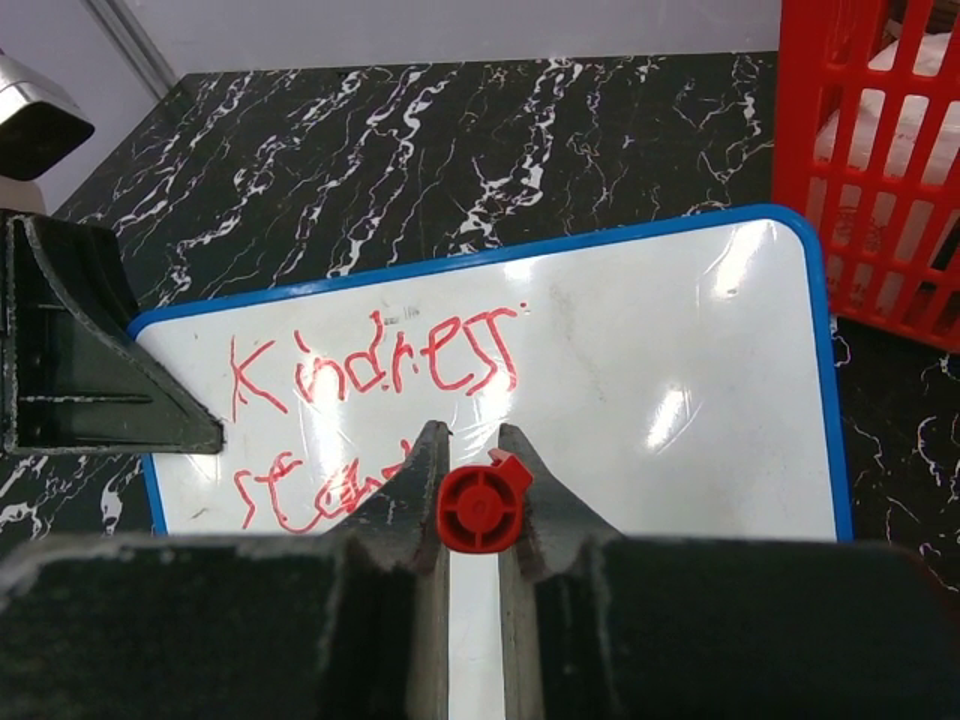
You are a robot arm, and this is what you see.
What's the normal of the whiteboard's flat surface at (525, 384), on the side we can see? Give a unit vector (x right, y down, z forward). (-0.18, 0.06, -0.98)
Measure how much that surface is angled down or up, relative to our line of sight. 6 degrees down
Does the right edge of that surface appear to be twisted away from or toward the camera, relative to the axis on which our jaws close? Toward the camera
